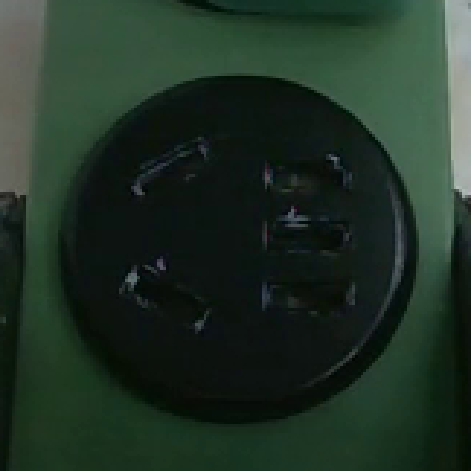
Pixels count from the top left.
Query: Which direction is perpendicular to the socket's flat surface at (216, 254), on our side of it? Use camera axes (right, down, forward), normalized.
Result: [-0.02, -0.28, -0.96]
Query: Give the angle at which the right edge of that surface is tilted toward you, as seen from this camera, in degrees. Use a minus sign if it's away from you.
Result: 2
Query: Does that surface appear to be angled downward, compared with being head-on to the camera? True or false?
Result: False
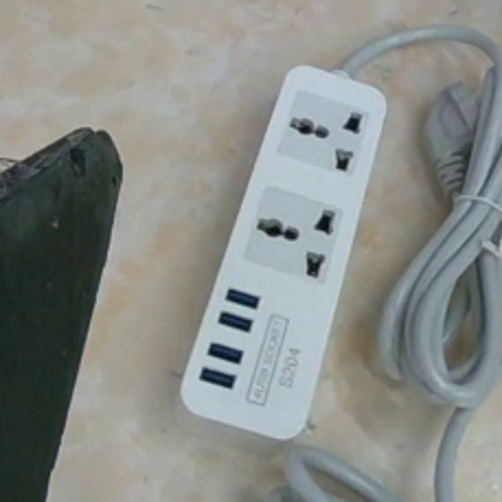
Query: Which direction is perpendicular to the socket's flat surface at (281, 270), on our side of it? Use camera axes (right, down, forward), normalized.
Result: [0.12, -0.36, -0.93]
